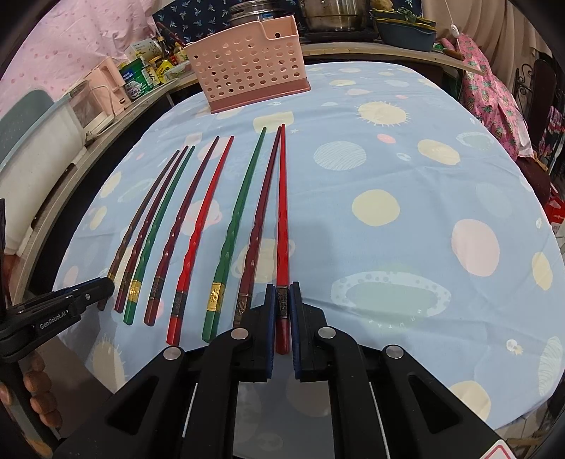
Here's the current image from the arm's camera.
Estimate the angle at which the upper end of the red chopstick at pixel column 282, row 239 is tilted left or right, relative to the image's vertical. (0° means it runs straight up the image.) 0 degrees
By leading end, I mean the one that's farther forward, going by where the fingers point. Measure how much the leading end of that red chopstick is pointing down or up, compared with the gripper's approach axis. 40 degrees up
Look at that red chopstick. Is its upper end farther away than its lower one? yes
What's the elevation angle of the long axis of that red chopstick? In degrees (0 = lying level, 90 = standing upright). 1 degree
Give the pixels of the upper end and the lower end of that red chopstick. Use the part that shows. column 283, row 124 and column 282, row 354
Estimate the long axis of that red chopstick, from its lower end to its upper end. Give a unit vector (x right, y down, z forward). (0.00, -0.80, 0.61)
